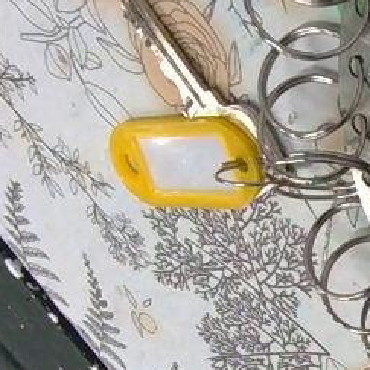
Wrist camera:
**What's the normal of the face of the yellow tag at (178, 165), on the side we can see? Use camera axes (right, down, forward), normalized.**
[-0.69, 0.34, -0.64]

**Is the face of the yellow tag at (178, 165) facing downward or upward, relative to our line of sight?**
down

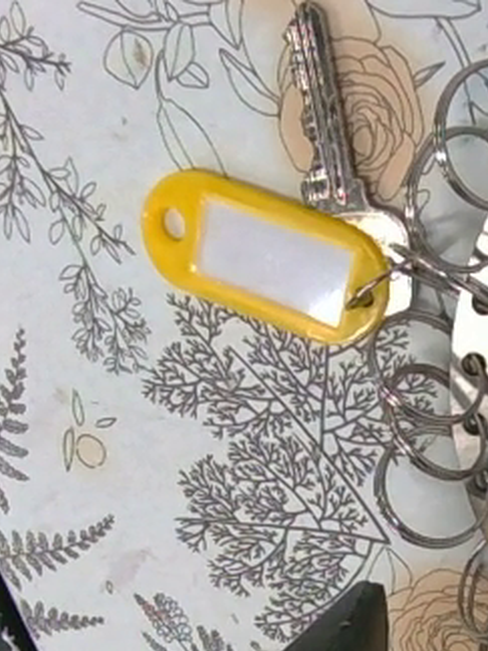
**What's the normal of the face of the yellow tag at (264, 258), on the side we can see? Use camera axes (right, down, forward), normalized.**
[-0.46, 0.18, -0.87]

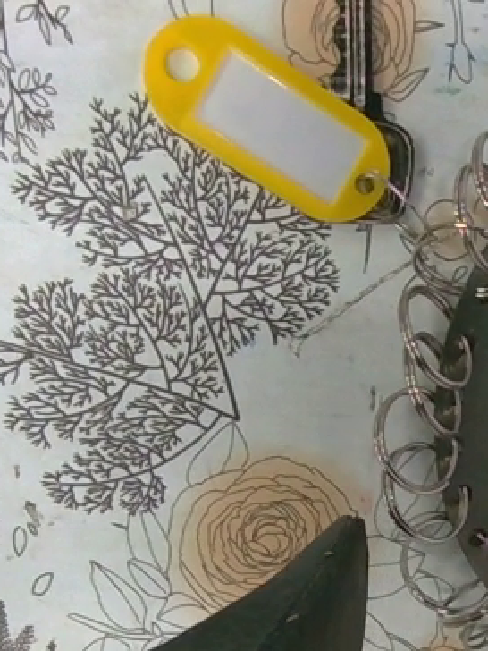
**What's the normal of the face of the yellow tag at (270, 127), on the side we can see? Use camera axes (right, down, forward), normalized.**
[0.02, 0.06, -1.00]

